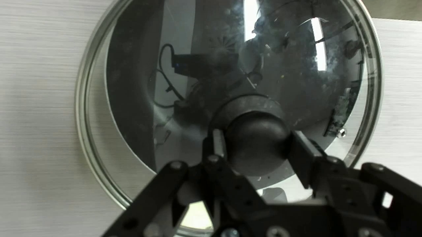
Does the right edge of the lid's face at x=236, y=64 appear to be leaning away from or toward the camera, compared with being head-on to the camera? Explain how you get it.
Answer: Normal (right, down, forward): (0.12, 0.31, -0.94)
Result: away from the camera
